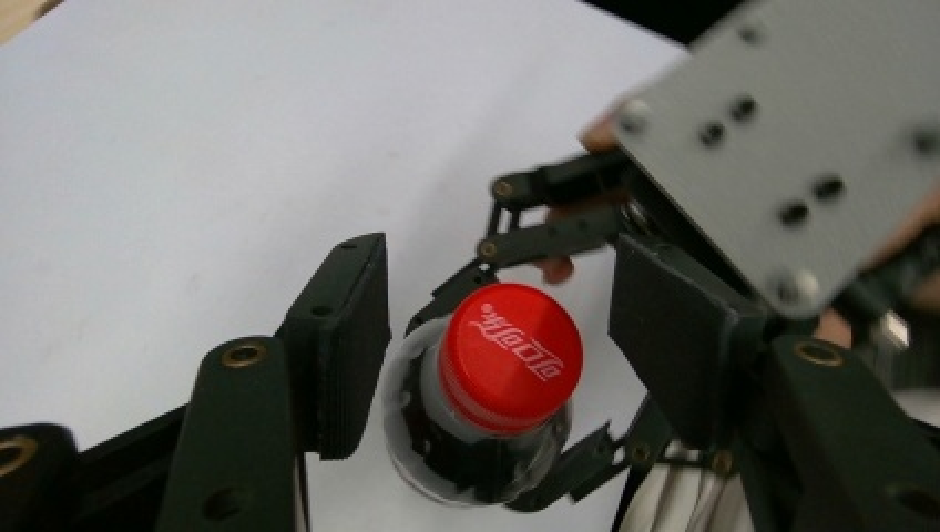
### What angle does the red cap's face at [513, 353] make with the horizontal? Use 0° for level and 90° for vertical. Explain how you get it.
Normal (right, down, forward): [0.13, -0.43, -0.90]
Up: [0.17, -0.40, -0.90]
Result: 3 degrees.

